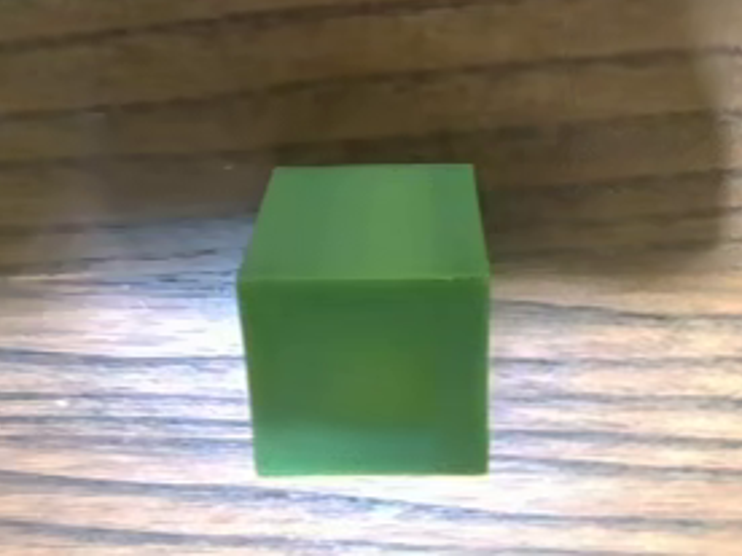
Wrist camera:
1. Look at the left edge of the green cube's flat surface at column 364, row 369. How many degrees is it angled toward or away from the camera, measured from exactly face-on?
3 deg away from the camera
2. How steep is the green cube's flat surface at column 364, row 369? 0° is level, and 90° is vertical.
1 deg
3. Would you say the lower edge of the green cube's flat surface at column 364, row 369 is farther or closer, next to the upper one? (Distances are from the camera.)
Farther
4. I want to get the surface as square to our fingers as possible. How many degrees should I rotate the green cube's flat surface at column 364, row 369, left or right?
0 deg
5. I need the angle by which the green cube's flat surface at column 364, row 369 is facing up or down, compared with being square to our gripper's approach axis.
11 deg up
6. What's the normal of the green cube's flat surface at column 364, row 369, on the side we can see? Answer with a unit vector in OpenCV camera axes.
(-0.03, 0.50, -0.87)
